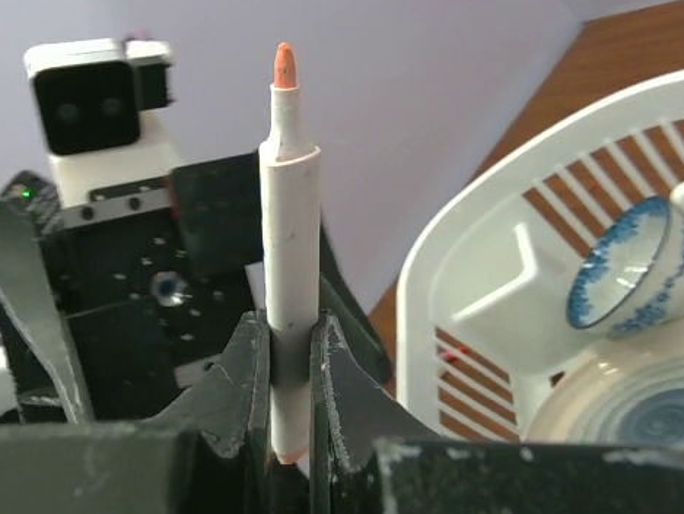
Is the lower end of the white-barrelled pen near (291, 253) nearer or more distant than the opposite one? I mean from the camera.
more distant
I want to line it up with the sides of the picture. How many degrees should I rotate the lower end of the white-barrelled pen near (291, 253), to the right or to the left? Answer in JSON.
{"turn": "left", "degrees": 1}
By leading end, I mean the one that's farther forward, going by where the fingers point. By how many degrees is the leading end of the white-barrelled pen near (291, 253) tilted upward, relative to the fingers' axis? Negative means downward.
69
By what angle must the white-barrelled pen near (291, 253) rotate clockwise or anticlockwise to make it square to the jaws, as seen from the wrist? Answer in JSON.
{"turn": "clockwise", "degrees": 1}
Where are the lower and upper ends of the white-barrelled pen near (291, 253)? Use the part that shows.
(294, 462) and (287, 44)
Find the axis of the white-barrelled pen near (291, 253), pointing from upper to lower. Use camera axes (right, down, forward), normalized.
(-0.03, 0.88, 0.48)
